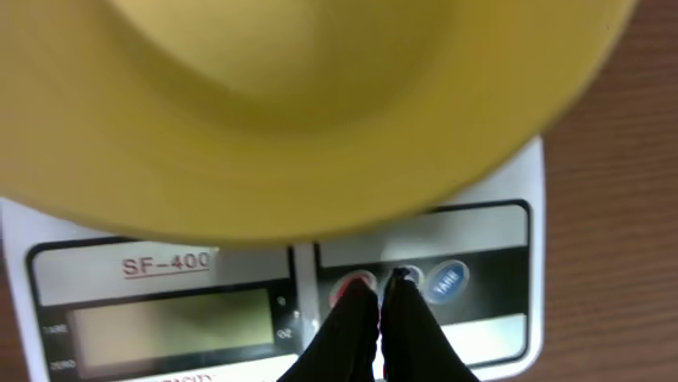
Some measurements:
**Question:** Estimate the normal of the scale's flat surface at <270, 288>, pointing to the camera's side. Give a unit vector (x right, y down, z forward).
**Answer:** x=0.06, y=0.19, z=-0.98

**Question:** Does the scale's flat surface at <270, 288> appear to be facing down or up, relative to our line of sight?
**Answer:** Down.

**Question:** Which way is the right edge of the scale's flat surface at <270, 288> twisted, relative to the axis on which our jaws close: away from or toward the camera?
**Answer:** Away.

